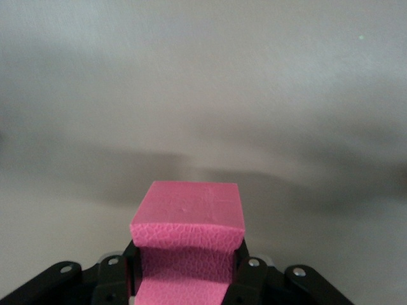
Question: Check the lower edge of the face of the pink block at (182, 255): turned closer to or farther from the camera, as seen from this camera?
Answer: Farther.

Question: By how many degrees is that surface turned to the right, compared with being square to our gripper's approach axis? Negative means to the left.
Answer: -1

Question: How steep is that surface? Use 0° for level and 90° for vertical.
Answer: 2°.

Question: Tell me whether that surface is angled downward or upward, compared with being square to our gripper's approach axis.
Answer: Down.

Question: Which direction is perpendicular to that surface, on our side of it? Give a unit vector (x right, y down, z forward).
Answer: x=-0.03, y=0.31, z=-0.95

